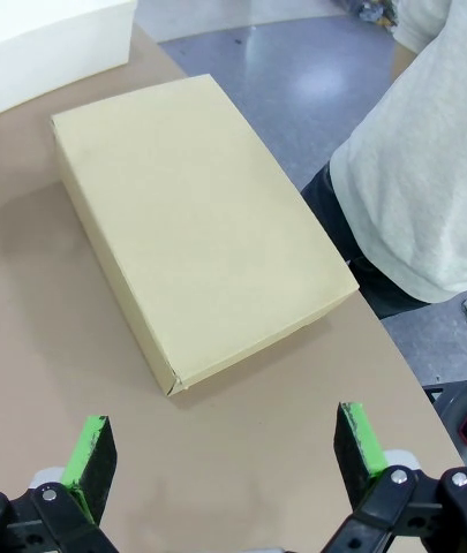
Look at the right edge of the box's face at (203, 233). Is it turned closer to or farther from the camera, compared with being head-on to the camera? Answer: Farther
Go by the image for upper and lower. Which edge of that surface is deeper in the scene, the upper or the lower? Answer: Upper
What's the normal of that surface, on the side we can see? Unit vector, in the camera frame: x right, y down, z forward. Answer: x=0.22, y=-0.38, z=-0.90
